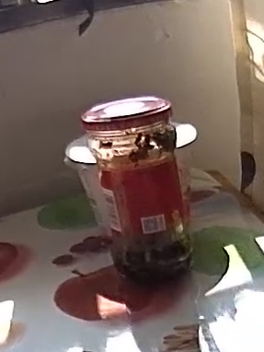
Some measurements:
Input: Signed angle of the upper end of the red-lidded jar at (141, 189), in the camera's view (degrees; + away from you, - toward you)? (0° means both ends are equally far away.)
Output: -21
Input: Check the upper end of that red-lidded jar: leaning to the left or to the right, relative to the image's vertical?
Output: left
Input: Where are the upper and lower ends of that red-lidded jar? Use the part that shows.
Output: (123, 99) and (157, 281)
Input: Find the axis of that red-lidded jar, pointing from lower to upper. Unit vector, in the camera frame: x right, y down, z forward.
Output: x=-0.17, y=-0.93, z=-0.32
